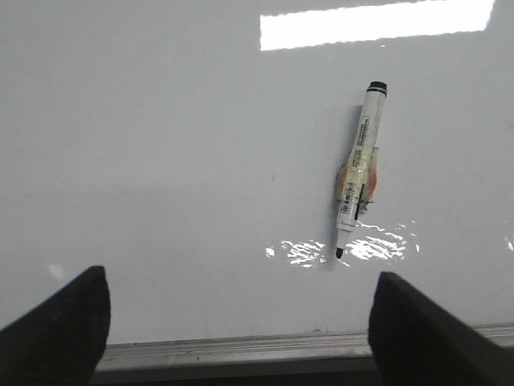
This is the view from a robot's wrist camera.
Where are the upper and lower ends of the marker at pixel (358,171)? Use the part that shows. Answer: (379,81) and (338,258)
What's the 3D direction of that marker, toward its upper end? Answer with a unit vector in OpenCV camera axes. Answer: (0.24, -0.97, 0.04)
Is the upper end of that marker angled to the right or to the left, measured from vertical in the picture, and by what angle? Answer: 13° right
